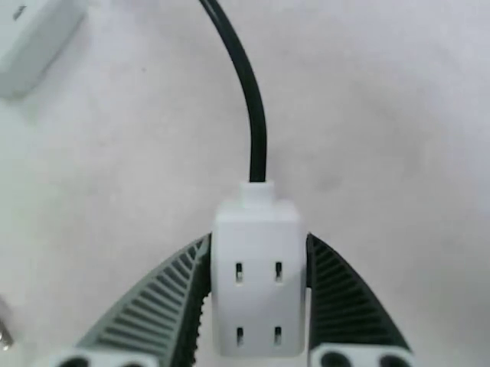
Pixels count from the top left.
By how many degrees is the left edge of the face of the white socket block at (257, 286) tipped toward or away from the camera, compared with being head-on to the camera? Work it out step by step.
Normal (right, down, forward): [-0.08, 0.00, -1.00]
Result: 3° away
